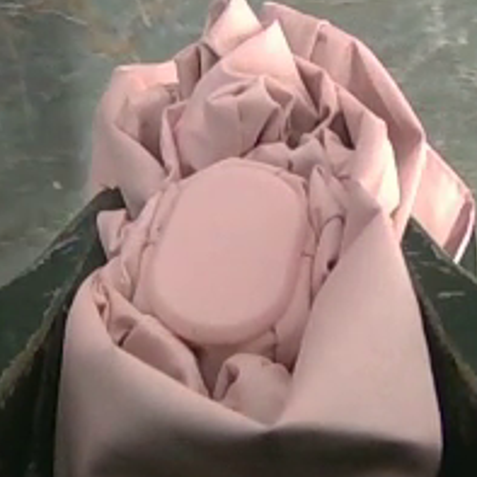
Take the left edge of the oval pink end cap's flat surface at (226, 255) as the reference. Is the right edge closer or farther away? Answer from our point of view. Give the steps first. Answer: Normal (right, down, forward): [-0.12, -0.53, -0.84]
Result: Closer.
